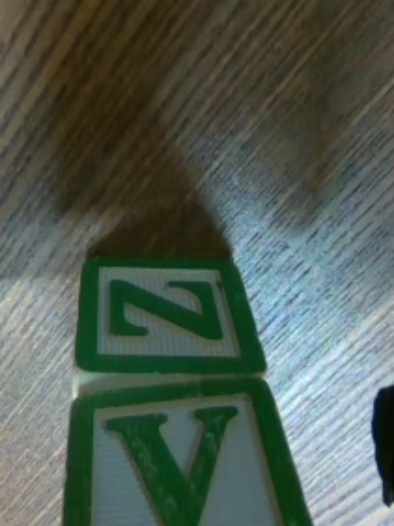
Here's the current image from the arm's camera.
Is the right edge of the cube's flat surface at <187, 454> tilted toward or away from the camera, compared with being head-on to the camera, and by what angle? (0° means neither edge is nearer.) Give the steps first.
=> Normal (right, down, forward): [-0.06, -0.79, -0.61]
Result: toward the camera by 5 deg
